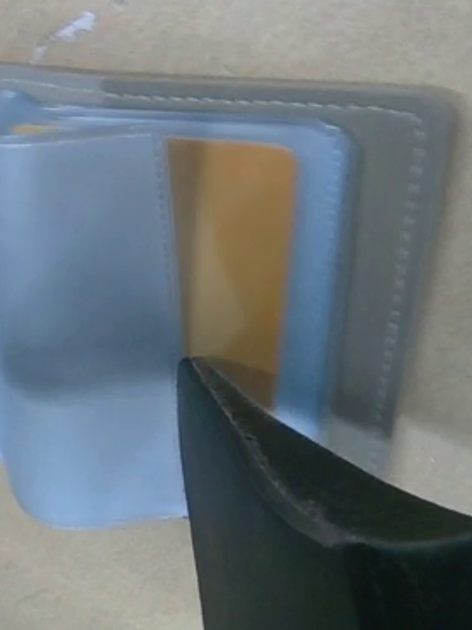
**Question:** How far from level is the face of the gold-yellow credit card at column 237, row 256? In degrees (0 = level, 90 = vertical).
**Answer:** 7°

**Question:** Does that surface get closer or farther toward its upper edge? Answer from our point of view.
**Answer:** closer

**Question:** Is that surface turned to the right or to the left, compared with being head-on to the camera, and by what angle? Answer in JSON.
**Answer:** {"direction": "left", "degrees": 11}

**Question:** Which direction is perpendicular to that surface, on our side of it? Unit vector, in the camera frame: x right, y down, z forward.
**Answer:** [-0.18, 0.48, -0.86]

